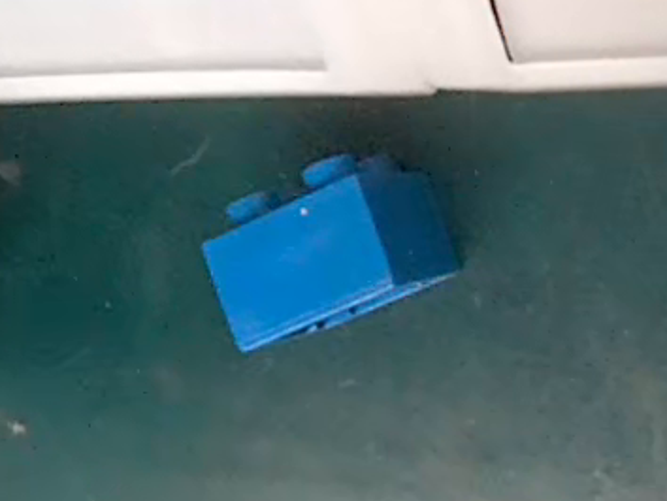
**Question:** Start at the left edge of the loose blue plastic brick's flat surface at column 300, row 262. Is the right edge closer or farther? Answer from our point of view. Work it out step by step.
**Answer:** Normal (right, down, forward): x=-0.39, y=0.01, z=-0.92
Result: Closer.

